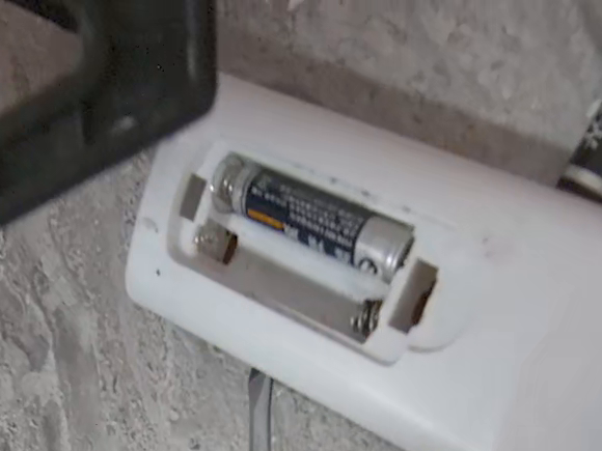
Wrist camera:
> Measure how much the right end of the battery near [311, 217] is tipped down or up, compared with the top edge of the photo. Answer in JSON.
{"direction": "down", "degrees": 24}
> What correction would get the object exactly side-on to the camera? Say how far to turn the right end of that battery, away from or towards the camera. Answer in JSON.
{"turn": "away", "degrees": 29}
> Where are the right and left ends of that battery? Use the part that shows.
[406, 260] and [214, 173]
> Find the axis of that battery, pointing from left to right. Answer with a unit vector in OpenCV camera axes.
(0.81, 0.32, -0.48)
